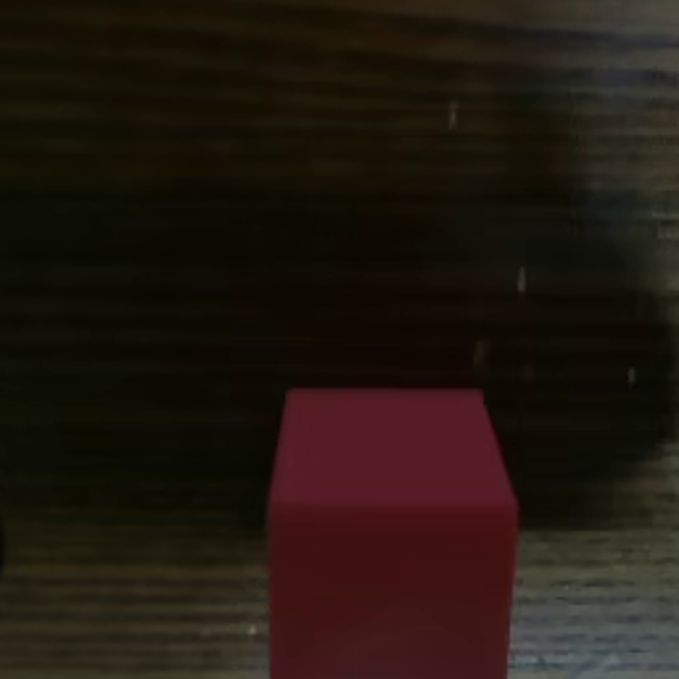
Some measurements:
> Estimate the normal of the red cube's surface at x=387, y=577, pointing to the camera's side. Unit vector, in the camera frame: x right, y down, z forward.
(-0.03, 0.27, -0.96)
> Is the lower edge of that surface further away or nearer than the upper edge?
further away
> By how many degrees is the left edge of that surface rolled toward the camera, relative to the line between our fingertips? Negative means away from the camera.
2
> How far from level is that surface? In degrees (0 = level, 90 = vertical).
5 degrees
